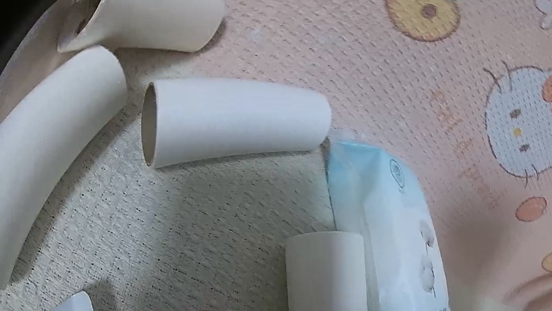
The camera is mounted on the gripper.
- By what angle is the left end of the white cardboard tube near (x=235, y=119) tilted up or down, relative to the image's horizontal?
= down by 1°
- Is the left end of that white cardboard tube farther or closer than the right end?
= closer
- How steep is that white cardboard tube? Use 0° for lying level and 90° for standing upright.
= 1°
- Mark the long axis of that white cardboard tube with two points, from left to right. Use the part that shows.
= (x=141, y=127) and (x=330, y=125)
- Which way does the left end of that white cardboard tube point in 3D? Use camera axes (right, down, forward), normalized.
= (-0.80, 0.02, -0.60)
